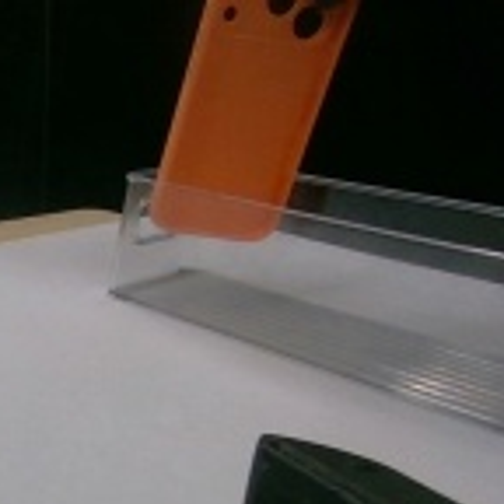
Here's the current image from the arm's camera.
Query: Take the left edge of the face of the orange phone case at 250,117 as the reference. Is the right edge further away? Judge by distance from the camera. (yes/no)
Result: Yes
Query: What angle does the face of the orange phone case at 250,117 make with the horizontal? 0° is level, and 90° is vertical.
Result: 82 degrees
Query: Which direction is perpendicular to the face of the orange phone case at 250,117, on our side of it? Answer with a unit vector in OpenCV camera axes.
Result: x=0.16, y=0.14, z=-0.98
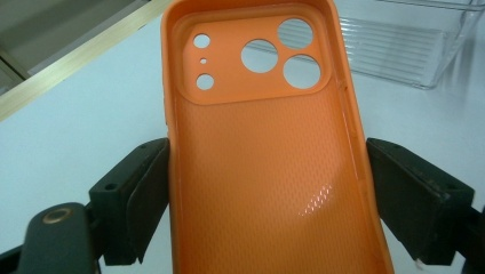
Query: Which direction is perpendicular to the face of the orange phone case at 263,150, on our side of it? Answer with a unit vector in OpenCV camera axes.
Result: x=-0.02, y=-0.21, z=-0.98
